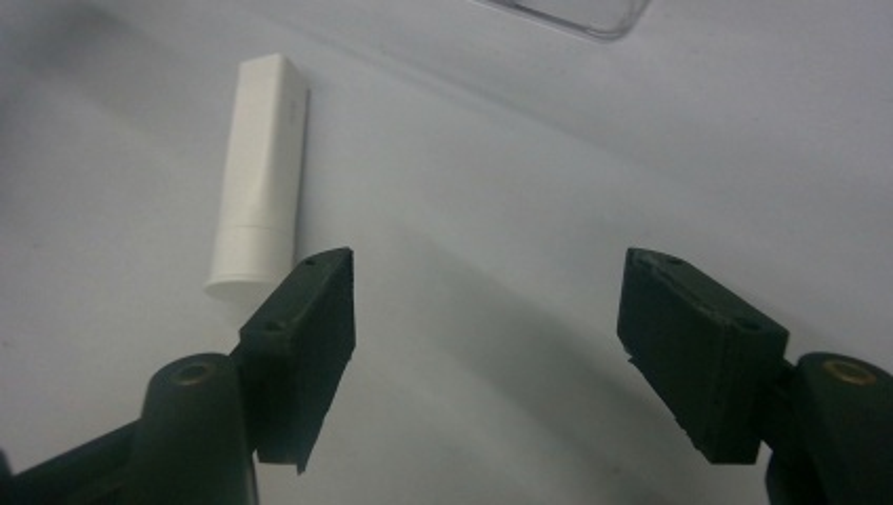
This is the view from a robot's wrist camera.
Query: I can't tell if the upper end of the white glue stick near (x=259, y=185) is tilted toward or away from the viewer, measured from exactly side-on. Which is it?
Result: Away.
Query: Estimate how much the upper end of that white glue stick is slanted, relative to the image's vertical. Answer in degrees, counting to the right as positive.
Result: 8
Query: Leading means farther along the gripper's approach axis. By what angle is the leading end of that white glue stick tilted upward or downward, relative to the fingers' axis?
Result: 49 deg up.
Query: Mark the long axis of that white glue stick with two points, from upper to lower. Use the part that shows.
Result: (x=279, y=55) and (x=241, y=311)
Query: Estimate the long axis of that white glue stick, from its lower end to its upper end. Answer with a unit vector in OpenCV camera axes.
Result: (-0.03, -0.92, 0.38)
